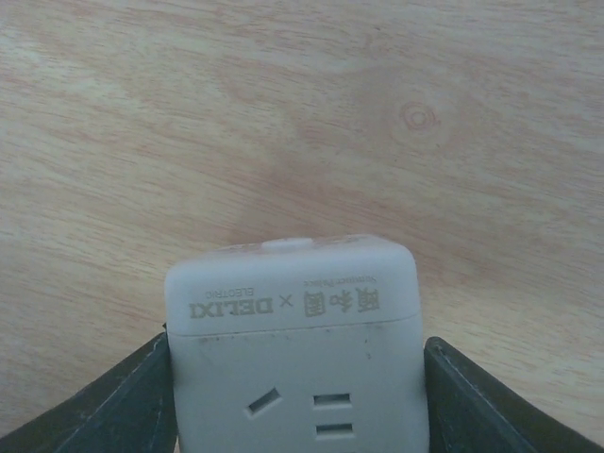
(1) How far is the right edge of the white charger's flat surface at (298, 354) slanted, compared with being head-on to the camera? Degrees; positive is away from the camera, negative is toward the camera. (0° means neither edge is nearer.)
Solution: -1
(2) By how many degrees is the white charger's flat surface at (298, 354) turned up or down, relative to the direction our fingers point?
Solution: 27° up
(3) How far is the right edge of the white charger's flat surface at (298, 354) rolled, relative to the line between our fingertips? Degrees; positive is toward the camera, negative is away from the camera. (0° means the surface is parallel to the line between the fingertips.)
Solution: 0
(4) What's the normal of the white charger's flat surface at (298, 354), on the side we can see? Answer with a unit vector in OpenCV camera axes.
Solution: x=-0.01, y=-0.02, z=-1.00
